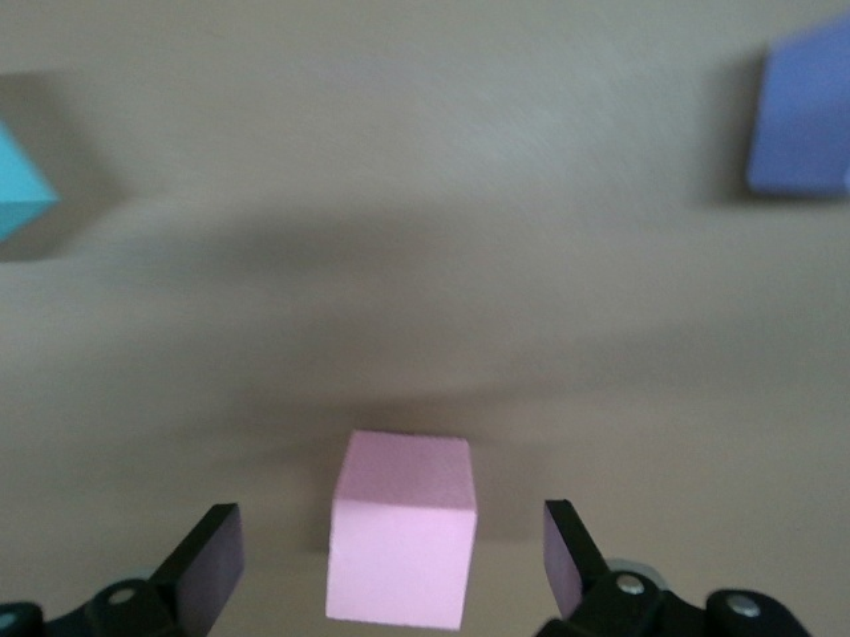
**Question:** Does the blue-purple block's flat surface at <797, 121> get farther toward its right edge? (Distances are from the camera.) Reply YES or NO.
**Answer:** NO

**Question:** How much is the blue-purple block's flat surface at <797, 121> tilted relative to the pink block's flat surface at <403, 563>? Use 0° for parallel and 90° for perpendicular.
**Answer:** 89°

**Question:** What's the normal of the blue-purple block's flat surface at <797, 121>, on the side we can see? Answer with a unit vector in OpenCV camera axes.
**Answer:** x=-1.00, y=-0.02, z=0.04

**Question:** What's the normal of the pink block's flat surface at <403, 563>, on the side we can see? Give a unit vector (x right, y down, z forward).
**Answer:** x=-0.03, y=0.25, z=-0.97

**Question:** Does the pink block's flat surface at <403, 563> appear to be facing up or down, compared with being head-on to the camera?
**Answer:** down

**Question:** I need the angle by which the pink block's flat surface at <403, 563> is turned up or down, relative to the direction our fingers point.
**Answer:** 8° down

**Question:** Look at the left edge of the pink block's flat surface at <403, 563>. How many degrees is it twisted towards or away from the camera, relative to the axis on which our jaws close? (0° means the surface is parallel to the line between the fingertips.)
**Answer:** 2° away

